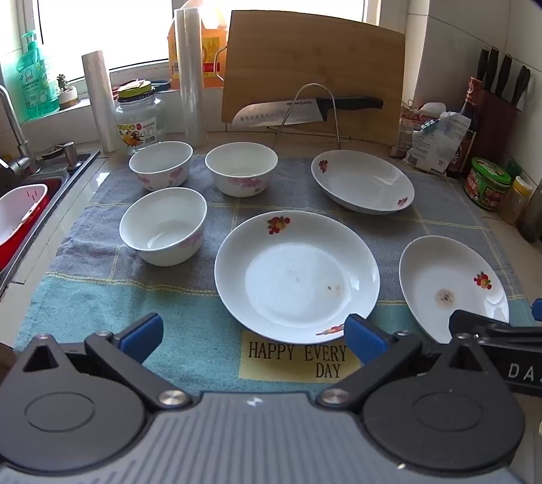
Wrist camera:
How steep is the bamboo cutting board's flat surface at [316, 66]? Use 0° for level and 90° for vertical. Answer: 68 degrees
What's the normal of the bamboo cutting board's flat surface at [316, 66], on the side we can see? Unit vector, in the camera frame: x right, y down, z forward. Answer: (-0.08, 0.40, -0.91)
